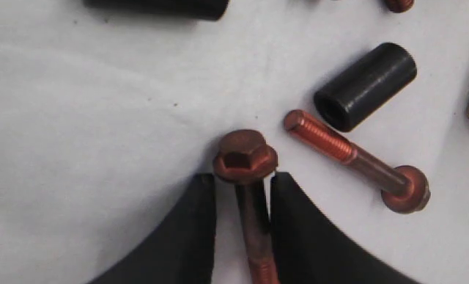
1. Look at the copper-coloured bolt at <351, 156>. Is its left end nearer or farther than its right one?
nearer
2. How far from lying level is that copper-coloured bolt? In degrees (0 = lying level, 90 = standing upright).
2°
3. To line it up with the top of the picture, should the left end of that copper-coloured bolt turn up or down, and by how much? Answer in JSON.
{"turn": "down", "degrees": 32}
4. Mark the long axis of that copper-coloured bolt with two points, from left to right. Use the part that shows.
<286, 115> and <427, 203>
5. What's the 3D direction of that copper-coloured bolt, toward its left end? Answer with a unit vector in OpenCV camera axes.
[-0.76, -0.40, -0.51]
